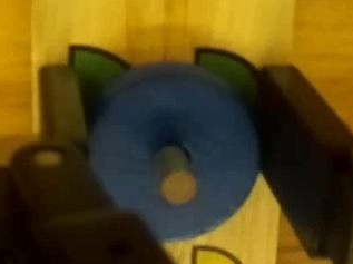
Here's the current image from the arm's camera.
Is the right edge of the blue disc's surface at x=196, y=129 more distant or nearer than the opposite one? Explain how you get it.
Normal (right, down, forward): [0.16, 0.30, -0.94]
Result: more distant
